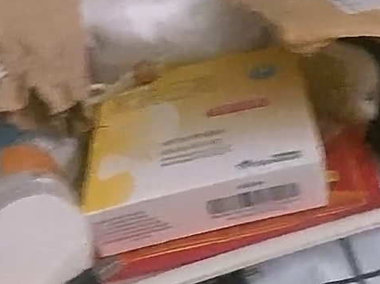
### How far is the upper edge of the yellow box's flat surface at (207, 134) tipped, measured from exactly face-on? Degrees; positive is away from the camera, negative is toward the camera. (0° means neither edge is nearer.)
51

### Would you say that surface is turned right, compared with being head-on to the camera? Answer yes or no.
No.

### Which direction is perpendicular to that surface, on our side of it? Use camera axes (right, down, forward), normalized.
(-0.22, -0.75, -0.63)

